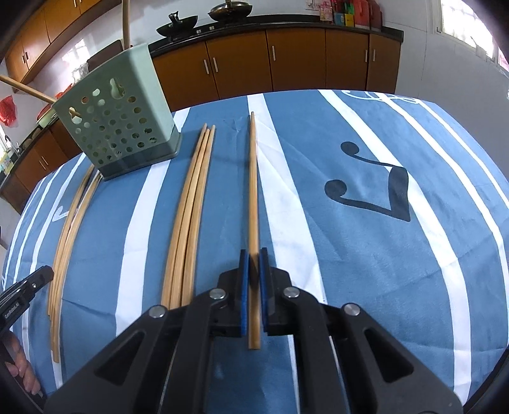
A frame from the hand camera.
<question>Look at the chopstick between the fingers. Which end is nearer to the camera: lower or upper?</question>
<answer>the lower end</answer>
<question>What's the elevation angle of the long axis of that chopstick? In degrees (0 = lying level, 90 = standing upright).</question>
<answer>0°</answer>
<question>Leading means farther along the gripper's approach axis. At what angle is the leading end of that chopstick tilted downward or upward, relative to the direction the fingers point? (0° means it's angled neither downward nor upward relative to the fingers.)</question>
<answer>38° upward</answer>
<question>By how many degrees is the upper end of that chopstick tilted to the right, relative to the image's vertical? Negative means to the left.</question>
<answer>-1</answer>
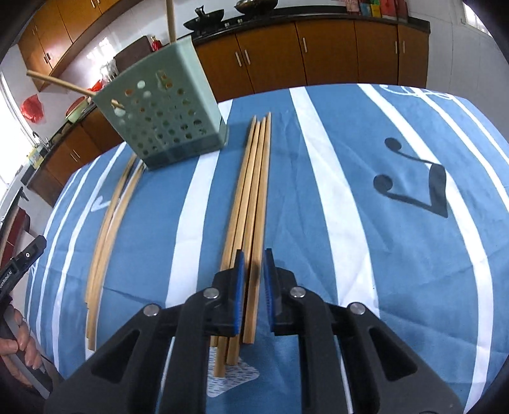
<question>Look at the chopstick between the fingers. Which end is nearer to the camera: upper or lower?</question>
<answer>the lower end</answer>
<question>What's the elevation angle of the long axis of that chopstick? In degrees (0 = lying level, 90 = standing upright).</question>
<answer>0°</answer>
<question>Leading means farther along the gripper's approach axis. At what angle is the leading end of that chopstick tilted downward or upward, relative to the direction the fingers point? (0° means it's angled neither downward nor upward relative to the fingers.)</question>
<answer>41° upward</answer>
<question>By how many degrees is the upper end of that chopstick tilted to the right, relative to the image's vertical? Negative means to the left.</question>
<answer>5</answer>
